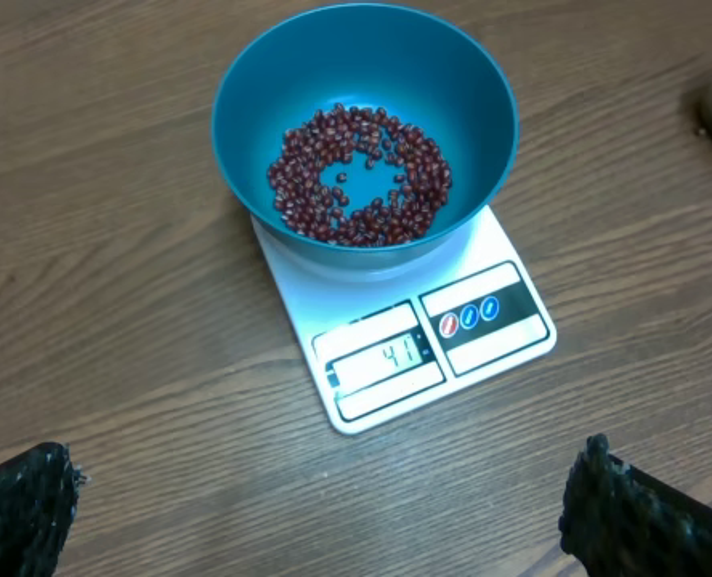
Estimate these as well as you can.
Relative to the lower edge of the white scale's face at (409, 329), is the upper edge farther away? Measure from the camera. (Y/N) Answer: Y
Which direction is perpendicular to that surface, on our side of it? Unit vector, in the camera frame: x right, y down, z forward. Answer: x=0.06, y=-0.28, z=-0.96
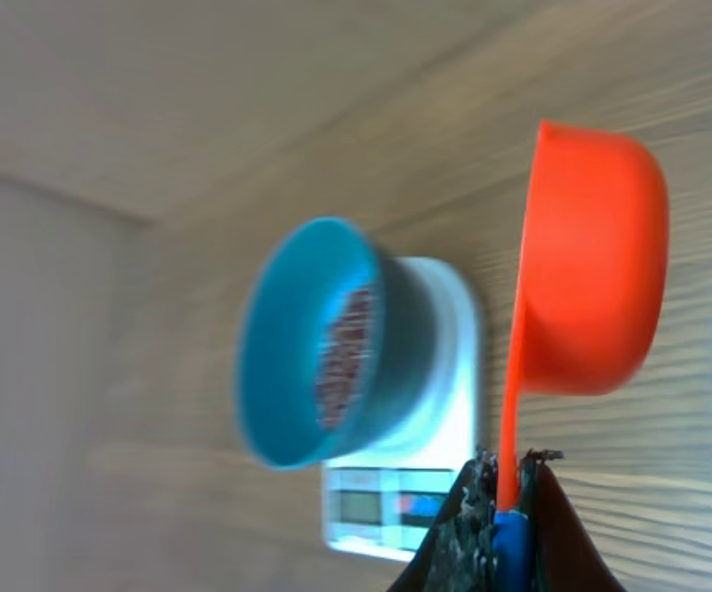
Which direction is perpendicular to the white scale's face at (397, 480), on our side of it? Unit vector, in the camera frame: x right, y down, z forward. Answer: x=-0.81, y=-0.13, z=-0.58
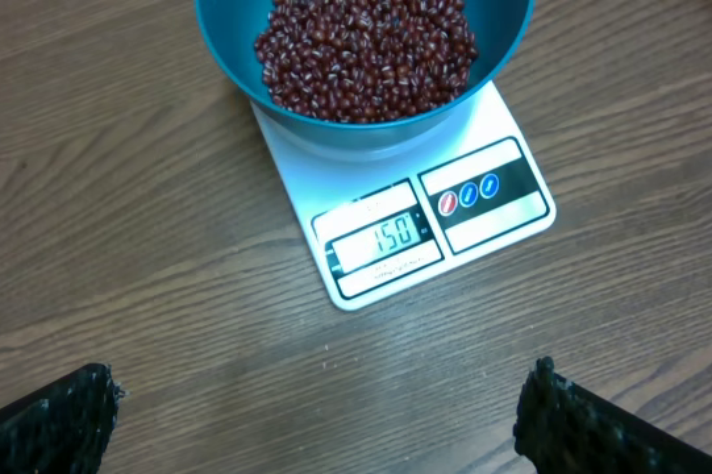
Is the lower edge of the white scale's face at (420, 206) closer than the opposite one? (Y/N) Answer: Y
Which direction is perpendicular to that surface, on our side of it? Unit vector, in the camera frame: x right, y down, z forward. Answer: x=0.05, y=-0.12, z=-0.99
